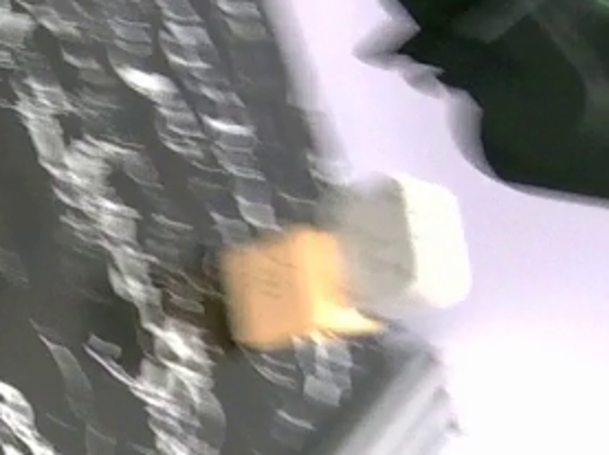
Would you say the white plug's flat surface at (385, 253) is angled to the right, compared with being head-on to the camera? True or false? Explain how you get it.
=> Normal (right, down, forward): (-0.59, -0.04, -0.81)
Result: false
